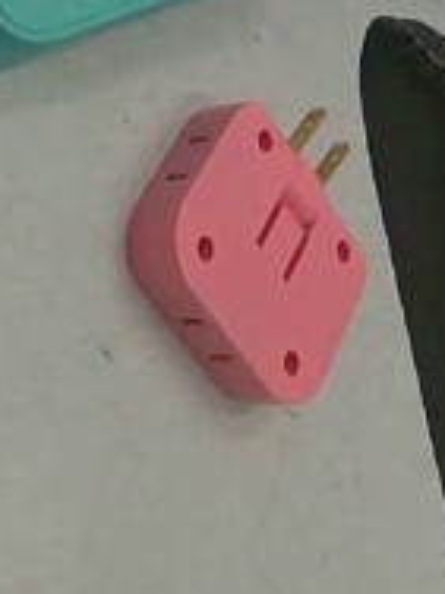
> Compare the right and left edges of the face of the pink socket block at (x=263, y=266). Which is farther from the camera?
Right
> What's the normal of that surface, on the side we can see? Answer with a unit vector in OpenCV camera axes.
[0.74, -0.02, -0.67]
